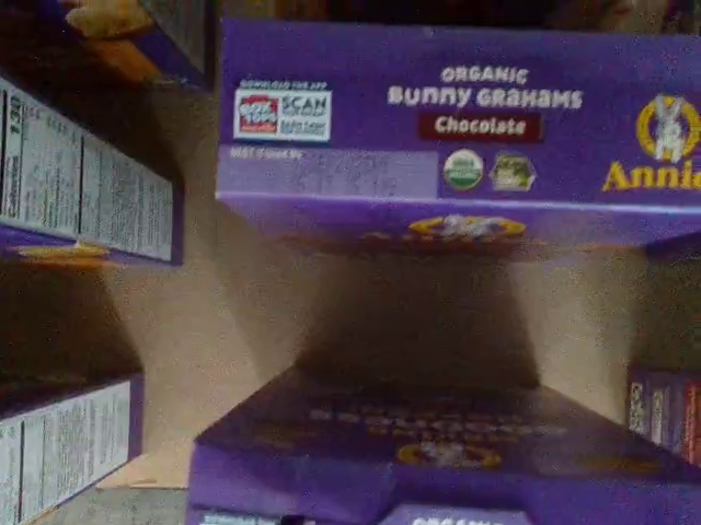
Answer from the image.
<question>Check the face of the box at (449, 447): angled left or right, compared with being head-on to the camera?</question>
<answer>right</answer>
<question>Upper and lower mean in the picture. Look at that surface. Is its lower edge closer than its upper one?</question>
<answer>yes</answer>
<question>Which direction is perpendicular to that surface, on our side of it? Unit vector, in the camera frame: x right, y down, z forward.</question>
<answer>(0.07, -1.00, 0.05)</answer>
